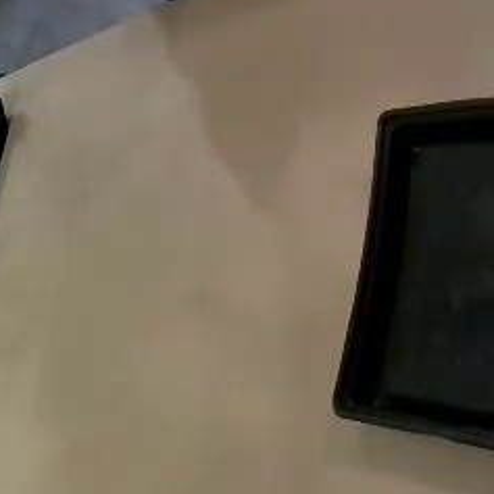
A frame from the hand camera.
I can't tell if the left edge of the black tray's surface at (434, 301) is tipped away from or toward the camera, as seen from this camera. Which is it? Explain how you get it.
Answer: Normal (right, down, forward): x=-0.60, y=-0.34, z=-0.73
Result: Away from the camera
